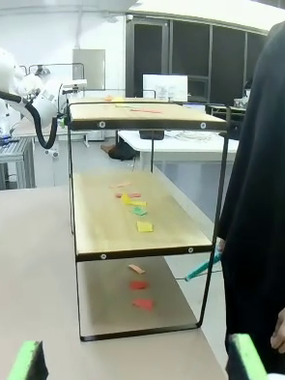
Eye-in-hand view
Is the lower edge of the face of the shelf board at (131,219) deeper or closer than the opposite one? Closer.
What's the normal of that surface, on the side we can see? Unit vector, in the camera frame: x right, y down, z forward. (0.00, -0.94, -0.34)
